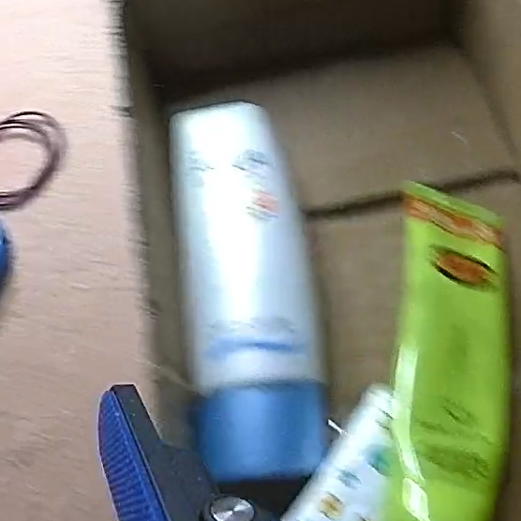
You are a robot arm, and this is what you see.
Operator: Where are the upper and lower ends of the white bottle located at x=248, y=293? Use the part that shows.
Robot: x=216, y=104 and x=261, y=484
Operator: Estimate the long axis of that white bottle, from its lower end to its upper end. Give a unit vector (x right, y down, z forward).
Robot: x=-0.14, y=-0.91, z=0.39
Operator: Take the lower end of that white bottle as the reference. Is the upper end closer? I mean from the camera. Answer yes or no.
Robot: No
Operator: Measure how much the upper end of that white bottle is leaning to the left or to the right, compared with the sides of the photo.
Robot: To the left by 7°
